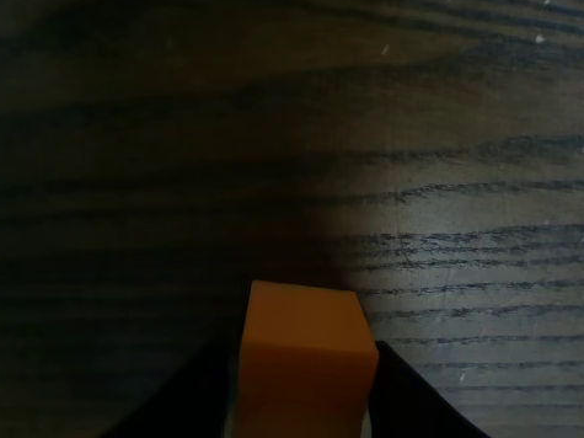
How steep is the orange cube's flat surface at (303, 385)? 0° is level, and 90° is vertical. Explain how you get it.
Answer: Normal (right, down, forward): [0.04, 0.21, -0.98]
Up: [0.03, 0.27, -0.96]
Result: 3 degrees
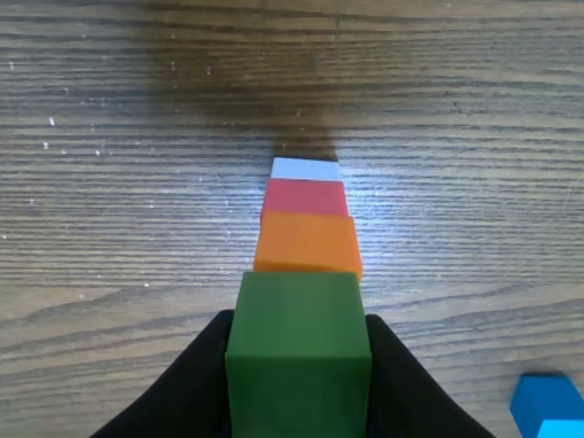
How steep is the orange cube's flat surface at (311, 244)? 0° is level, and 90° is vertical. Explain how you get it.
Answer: Normal (right, down, forward): [0.04, -0.85, -0.53]
Up: [-0.04, 0.47, -0.88]
Result: 86 degrees
